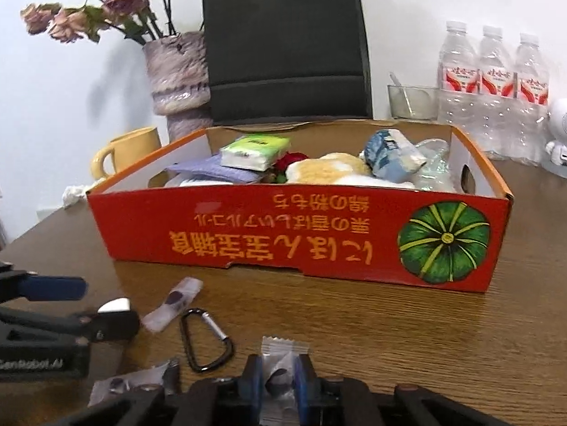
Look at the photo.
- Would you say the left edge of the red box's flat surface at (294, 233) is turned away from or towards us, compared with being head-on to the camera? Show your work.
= Normal (right, down, forward): (-0.29, 0.48, -0.83)
Result: away from us
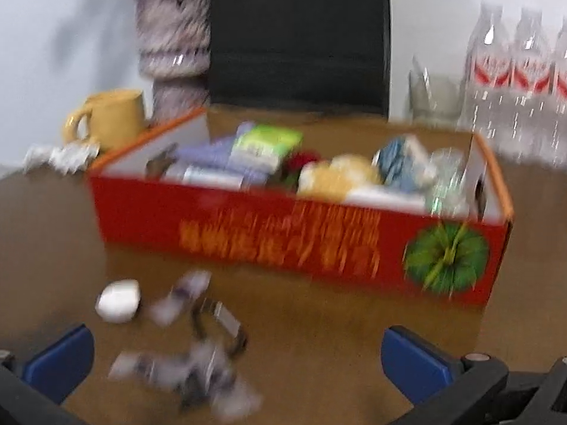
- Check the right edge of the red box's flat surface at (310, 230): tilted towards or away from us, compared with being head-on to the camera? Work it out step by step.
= Normal (right, down, forward): (-0.29, 0.47, -0.83)
Result: towards us
